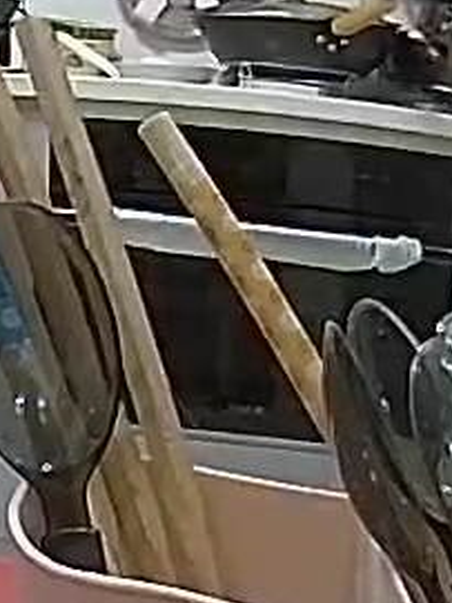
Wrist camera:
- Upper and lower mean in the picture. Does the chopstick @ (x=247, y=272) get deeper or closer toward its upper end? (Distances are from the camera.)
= deeper
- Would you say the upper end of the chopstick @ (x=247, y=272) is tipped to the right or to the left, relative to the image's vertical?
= left
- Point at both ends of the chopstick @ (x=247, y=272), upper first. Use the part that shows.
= (x=150, y=116) and (x=338, y=433)
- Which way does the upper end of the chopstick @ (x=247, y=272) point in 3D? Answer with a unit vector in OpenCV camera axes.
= [-0.47, -0.85, 0.24]
